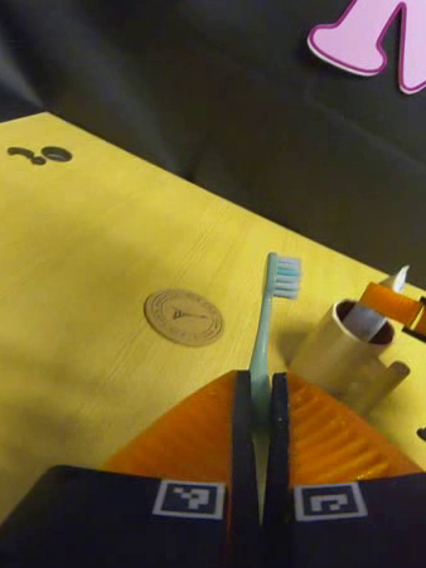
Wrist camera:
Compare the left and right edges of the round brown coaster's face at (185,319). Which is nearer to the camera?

left

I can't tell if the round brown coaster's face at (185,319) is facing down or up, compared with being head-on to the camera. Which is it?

up

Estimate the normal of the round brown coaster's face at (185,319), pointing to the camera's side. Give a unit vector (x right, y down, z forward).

x=0.37, y=-0.70, z=-0.61

